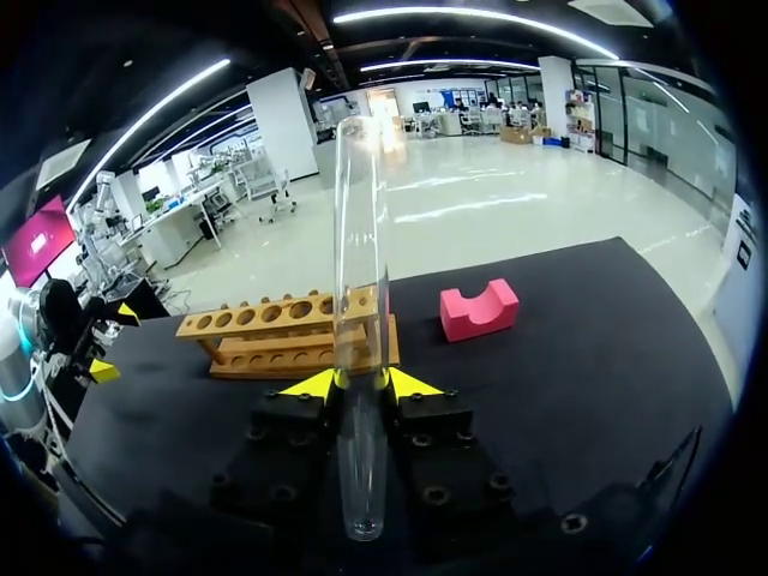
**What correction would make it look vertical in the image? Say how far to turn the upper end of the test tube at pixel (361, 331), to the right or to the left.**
0°

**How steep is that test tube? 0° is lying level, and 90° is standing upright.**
47°

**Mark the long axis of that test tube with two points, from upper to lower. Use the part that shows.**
(362, 116) and (364, 540)

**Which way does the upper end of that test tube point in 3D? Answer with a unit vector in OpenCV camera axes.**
x=-0.01, y=-1.00, z=0.06

